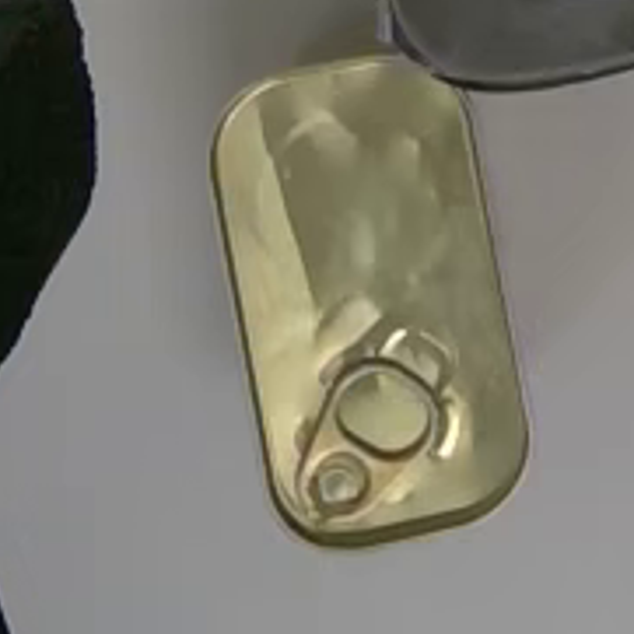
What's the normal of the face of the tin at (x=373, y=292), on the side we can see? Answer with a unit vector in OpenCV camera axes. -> x=-0.08, y=0.23, z=-0.97
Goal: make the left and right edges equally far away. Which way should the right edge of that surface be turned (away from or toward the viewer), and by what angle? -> turn it away from the viewer by 2°
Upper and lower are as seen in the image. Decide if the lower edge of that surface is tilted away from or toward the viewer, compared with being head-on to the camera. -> away
